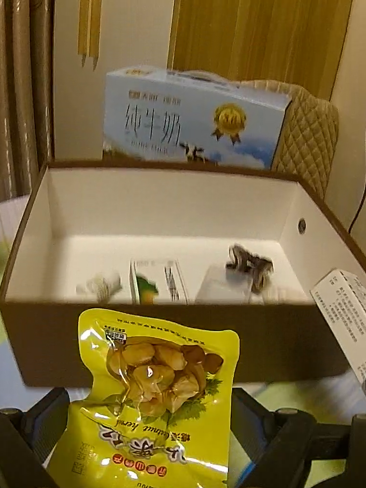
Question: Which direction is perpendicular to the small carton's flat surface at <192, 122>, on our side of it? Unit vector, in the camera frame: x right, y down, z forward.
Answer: (-0.35, 0.49, -0.80)

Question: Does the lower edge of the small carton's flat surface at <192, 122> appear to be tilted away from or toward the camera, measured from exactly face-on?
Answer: Away.

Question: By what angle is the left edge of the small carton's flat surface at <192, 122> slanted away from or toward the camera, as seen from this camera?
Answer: Away by 19°.

